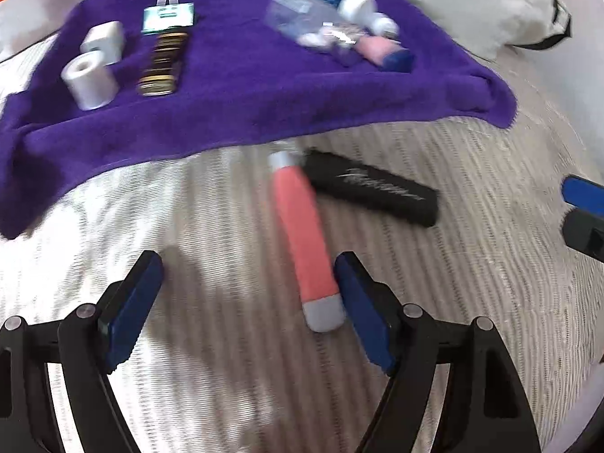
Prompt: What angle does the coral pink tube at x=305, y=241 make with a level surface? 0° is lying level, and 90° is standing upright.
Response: 2 degrees

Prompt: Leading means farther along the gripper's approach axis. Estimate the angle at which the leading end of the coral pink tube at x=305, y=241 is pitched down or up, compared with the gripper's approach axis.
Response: 43 degrees up

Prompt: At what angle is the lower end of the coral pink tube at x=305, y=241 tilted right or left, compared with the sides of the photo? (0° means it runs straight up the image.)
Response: 14 degrees right

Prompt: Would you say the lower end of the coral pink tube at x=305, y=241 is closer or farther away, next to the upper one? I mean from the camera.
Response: Closer

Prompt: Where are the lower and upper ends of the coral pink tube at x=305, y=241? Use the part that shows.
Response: x=327, y=332 and x=280, y=151

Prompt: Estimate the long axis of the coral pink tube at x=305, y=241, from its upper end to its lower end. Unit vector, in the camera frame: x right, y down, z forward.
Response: [0.25, 0.91, -0.34]

